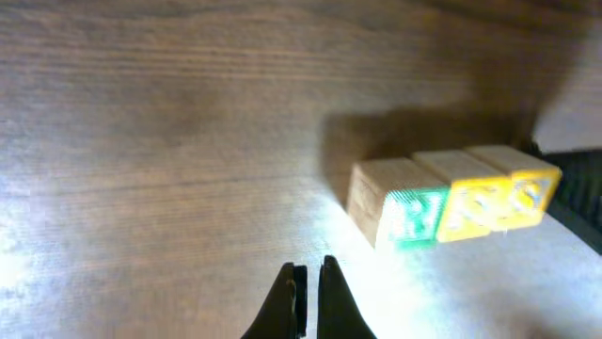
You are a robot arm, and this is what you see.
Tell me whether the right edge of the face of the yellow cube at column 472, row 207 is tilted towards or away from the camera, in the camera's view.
away
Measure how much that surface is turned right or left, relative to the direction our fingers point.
16 degrees right
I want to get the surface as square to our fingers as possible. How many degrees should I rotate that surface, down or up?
0 degrees
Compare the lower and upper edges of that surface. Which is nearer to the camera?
upper
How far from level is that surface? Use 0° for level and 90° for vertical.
0 degrees
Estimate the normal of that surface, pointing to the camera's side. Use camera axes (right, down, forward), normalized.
(0.28, 0.42, -0.87)
